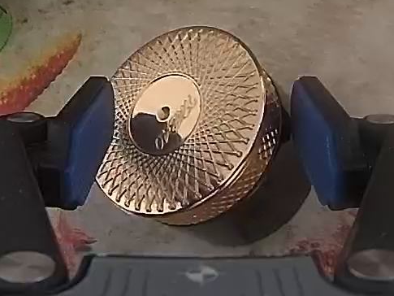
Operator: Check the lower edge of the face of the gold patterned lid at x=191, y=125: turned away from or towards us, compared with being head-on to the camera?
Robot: towards
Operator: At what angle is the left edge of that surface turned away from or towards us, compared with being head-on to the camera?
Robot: 27 degrees away
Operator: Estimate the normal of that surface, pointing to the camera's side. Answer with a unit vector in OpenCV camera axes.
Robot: x=-0.41, y=-0.34, z=-0.85
